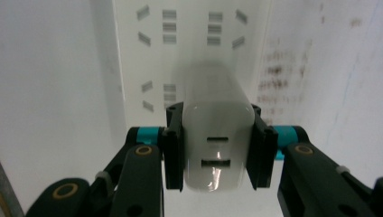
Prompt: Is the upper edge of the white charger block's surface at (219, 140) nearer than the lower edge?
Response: yes

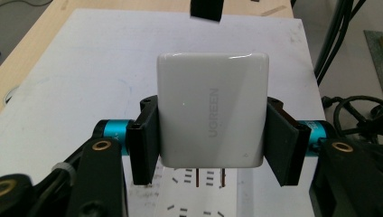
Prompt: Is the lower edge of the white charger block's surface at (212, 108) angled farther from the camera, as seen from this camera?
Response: yes

